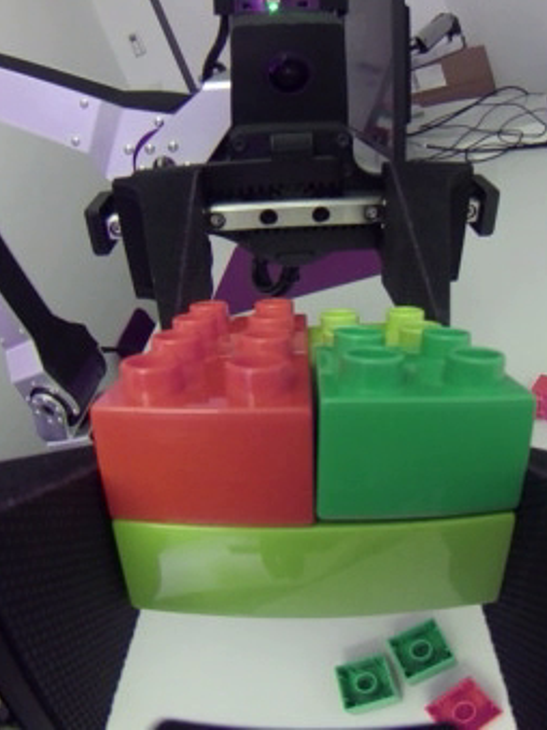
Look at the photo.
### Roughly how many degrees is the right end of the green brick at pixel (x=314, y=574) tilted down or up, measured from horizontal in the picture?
1° up

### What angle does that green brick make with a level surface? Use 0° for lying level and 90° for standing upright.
20°

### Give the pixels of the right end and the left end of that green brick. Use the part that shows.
(x=517, y=556) and (x=110, y=563)

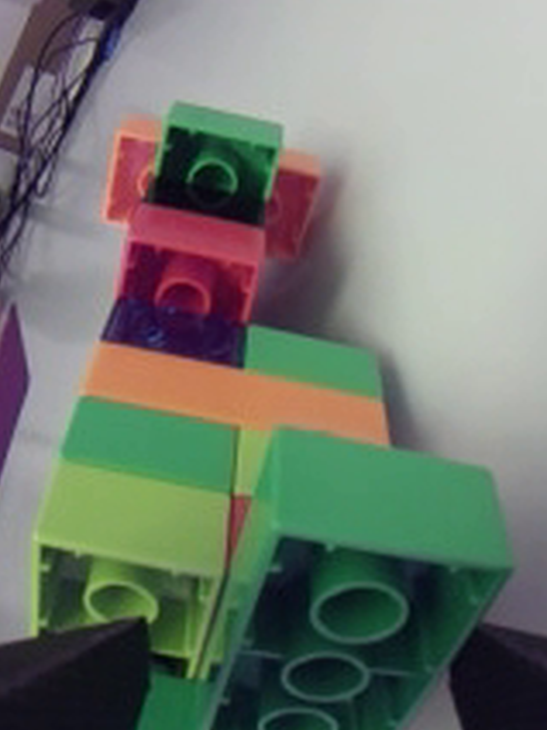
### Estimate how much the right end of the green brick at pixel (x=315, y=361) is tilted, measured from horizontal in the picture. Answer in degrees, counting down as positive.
14

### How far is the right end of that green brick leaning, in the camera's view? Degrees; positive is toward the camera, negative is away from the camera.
-6

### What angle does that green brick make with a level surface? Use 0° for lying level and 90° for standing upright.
66°

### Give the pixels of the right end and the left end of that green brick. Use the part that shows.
(x=384, y=378) and (x=245, y=344)

